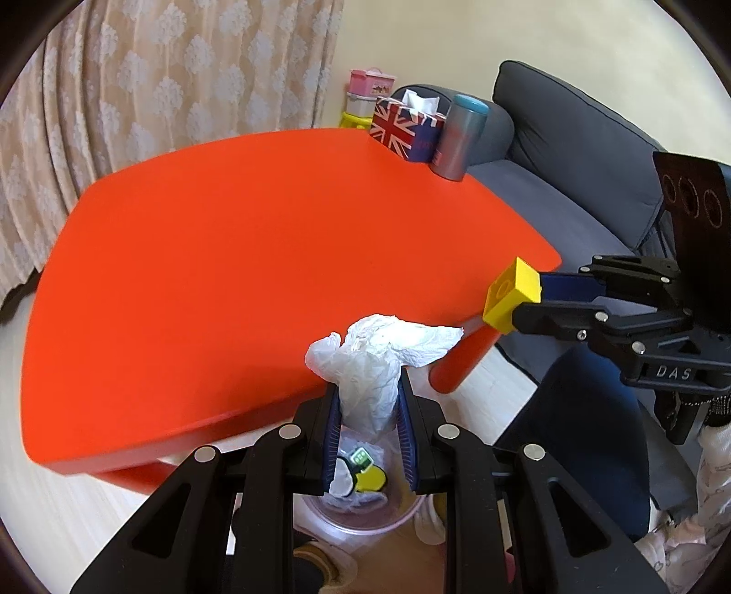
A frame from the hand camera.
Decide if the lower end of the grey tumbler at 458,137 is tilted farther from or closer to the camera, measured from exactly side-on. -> farther from the camera
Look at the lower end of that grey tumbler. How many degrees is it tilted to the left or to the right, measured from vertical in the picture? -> 22 deg to the left
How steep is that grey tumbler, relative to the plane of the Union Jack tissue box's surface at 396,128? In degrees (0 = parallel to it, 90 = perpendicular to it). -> 3 deg
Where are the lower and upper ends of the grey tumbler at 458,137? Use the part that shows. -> 442,176 and 474,98
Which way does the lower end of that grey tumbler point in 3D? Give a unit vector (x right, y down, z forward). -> x=-0.22, y=0.64, z=0.74
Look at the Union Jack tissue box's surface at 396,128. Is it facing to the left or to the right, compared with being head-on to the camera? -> to the left
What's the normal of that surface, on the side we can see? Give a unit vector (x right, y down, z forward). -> x=-0.88, y=0.25, z=-0.40
